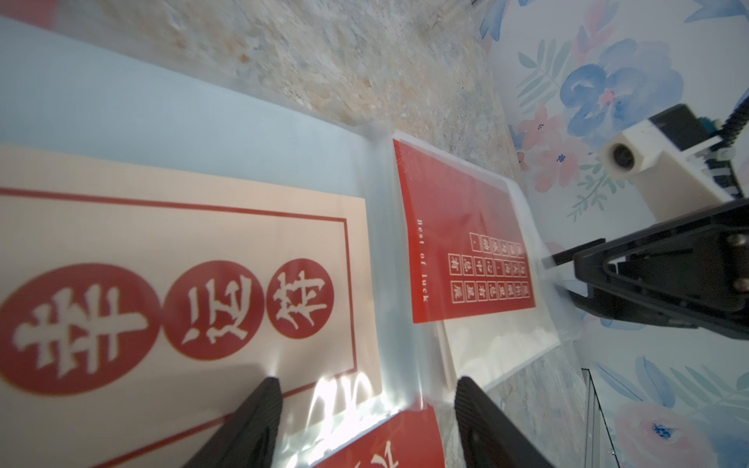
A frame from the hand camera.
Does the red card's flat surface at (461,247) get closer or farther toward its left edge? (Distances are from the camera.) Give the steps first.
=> Normal (right, down, forward): x=0.63, y=-0.28, z=-0.73
Result: Closer.
